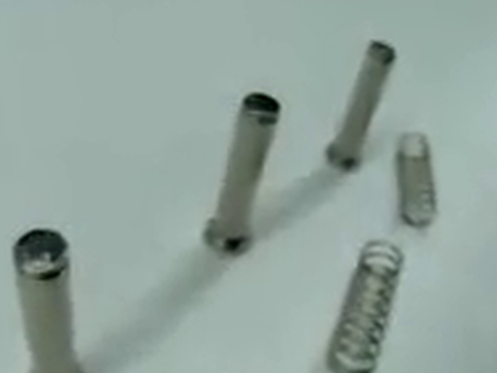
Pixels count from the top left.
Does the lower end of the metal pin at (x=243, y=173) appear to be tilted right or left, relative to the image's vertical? left
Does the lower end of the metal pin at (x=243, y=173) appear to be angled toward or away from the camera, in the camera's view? away
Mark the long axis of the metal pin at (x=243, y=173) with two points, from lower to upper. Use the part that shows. (x=224, y=252) and (x=263, y=93)
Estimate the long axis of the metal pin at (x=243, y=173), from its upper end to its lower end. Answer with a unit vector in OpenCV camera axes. [-0.19, 0.74, 0.64]
